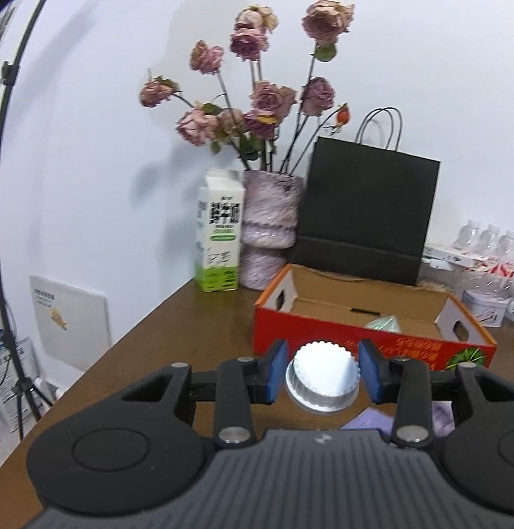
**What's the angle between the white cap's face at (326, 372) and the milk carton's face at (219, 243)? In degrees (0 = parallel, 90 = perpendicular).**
65°

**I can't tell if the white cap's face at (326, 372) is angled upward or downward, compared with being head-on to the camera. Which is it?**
upward

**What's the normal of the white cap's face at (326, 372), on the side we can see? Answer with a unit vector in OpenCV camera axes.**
(-0.05, -0.69, -0.72)

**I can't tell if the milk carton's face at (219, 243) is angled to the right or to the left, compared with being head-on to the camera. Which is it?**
to the right

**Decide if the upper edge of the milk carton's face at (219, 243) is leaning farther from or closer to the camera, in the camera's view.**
closer to the camera

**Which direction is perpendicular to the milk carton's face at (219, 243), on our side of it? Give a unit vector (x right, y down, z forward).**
(0.43, 0.27, -0.86)

